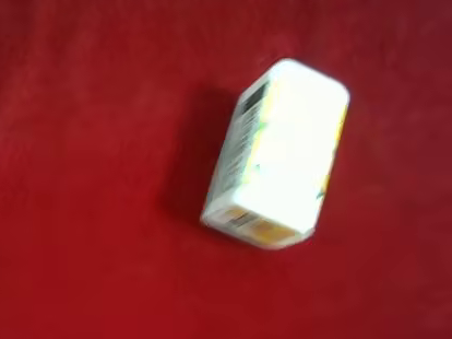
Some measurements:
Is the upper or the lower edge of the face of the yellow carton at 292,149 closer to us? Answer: The lower edge
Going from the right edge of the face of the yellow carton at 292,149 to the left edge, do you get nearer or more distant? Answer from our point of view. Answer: Nearer
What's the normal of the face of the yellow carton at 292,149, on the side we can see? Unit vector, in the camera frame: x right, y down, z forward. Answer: [0.40, -0.30, -0.86]
